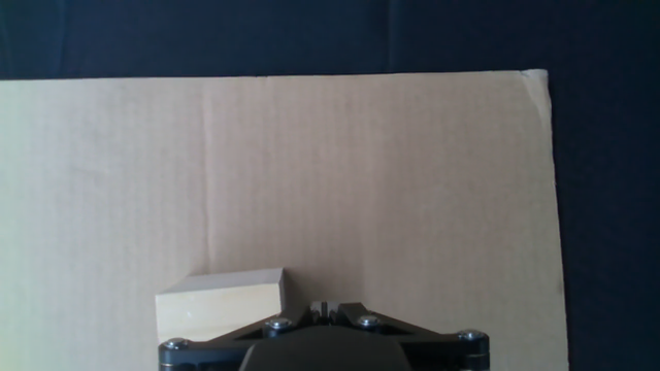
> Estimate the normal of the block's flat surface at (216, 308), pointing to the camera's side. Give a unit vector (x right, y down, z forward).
x=0.06, y=-0.06, z=-1.00
